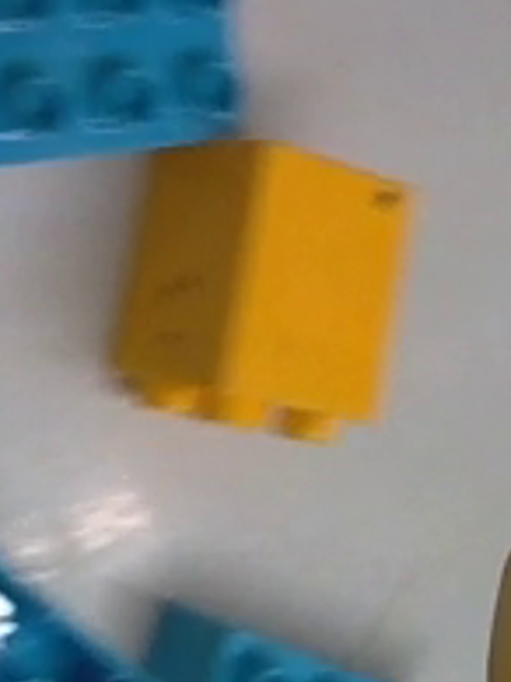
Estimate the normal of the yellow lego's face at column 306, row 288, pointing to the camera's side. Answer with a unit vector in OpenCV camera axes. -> x=0.63, y=0.08, z=-0.77
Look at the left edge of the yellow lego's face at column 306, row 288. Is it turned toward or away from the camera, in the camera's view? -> toward
